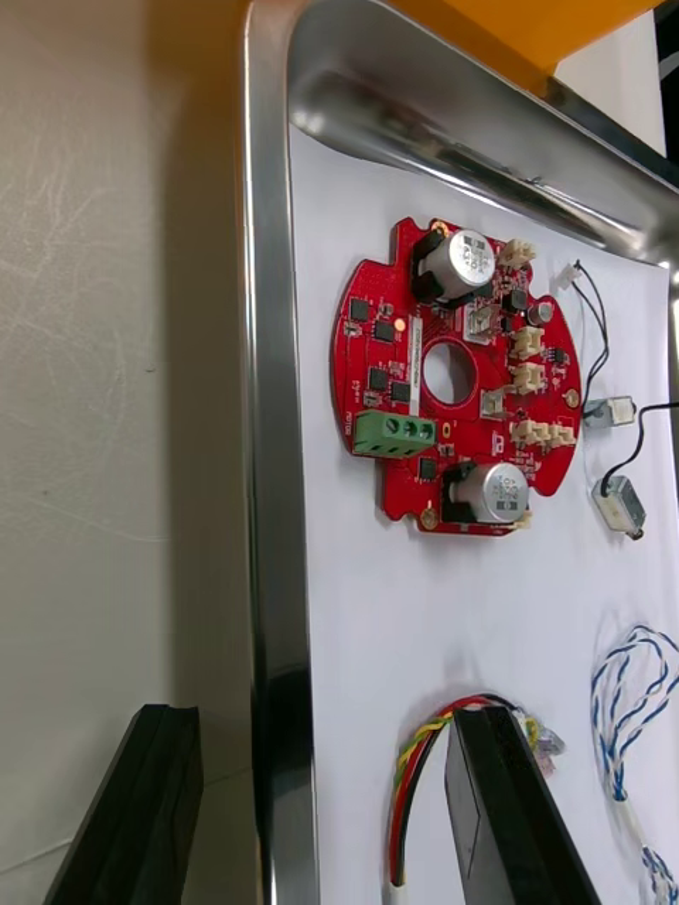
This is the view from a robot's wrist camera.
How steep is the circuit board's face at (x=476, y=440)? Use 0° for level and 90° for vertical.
11 degrees

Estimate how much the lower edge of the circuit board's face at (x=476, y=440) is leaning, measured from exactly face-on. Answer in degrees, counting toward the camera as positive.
4

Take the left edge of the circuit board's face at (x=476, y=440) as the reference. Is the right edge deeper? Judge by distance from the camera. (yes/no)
yes

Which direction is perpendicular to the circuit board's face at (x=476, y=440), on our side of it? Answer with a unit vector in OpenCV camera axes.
x=0.45, y=-0.04, z=-0.89

